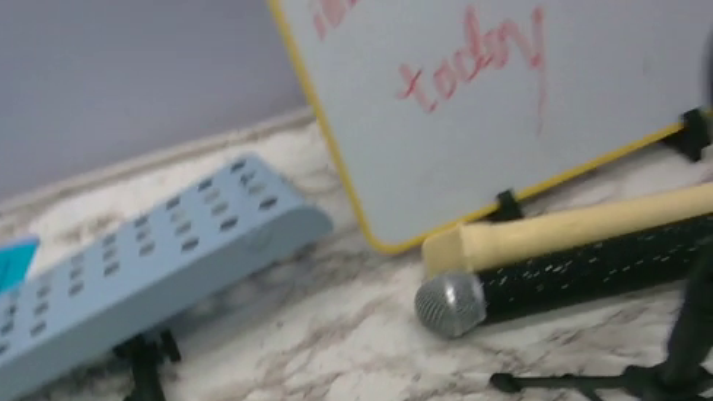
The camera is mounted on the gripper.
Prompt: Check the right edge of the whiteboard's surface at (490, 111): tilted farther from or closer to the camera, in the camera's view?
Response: farther

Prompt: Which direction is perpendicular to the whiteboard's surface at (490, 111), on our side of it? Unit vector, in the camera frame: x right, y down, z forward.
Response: x=0.10, y=0.06, z=-0.99

